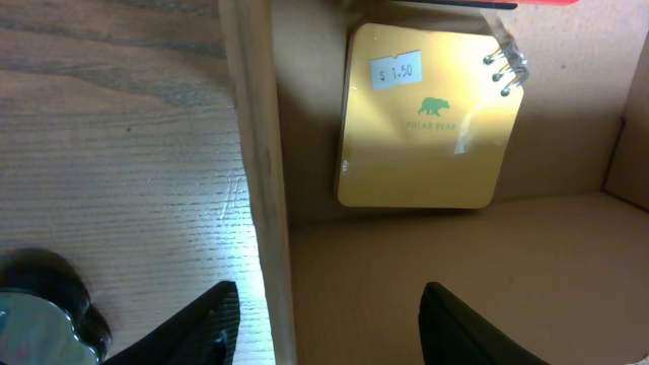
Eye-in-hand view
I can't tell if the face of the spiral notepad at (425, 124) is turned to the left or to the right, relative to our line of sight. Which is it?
Right.

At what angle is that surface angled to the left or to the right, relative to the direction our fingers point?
Right by 7°.

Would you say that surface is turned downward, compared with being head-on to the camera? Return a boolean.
True

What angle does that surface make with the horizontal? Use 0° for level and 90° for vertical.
3°.

